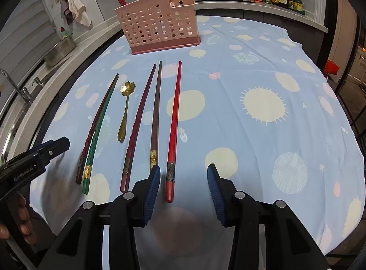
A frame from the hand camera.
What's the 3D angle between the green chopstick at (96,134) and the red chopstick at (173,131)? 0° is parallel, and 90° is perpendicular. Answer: 6°
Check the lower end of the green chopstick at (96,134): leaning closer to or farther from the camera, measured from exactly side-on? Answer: Closer to the camera
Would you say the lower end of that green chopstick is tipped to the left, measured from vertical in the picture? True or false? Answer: True
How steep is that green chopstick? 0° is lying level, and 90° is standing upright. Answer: 1°
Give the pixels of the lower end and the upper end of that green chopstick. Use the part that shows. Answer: (84,194) and (118,76)
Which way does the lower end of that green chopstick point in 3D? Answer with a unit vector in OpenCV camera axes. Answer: x=0.07, y=0.84, z=-0.54
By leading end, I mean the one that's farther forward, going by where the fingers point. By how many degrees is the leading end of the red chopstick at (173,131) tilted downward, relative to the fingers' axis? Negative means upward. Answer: -43
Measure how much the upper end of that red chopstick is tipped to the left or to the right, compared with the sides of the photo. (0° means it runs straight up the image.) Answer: 5° to the right
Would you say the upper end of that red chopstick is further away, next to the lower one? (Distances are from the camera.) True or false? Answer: True
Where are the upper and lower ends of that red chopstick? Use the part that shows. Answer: (180,60) and (168,202)
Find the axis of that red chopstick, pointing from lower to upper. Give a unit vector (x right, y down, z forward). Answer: x=0.03, y=-0.85, z=0.52
